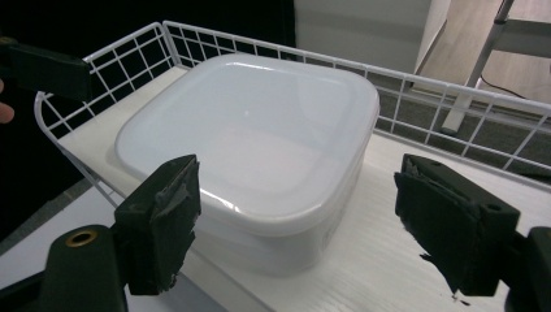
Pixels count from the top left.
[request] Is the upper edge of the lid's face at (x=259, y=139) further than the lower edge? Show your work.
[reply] Normal (right, down, forward): x=-0.11, y=-0.67, z=-0.73
Result: Yes
